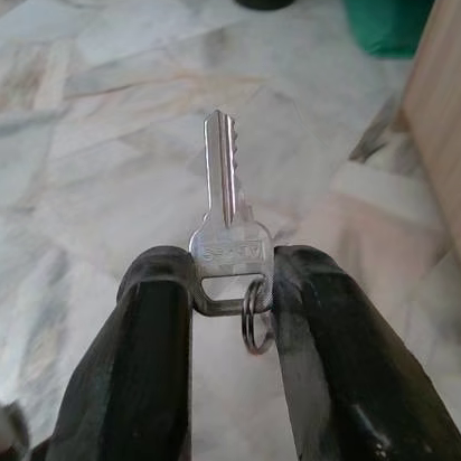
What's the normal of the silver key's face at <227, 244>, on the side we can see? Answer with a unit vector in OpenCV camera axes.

(0.20, -0.51, -0.84)

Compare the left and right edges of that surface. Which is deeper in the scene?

Right.

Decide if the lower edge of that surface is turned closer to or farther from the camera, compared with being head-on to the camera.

Closer.

